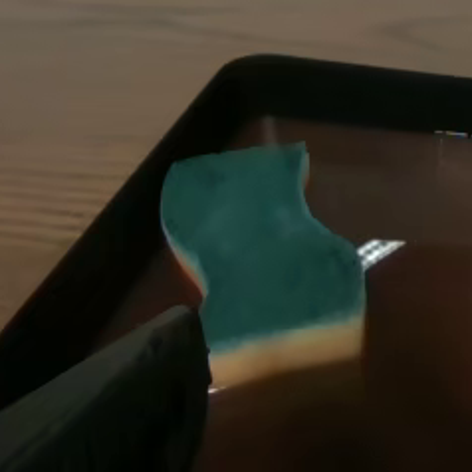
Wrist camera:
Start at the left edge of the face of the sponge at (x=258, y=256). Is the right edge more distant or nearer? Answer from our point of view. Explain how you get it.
Normal (right, down, forward): (-0.17, -0.68, -0.71)
Result: Nearer.
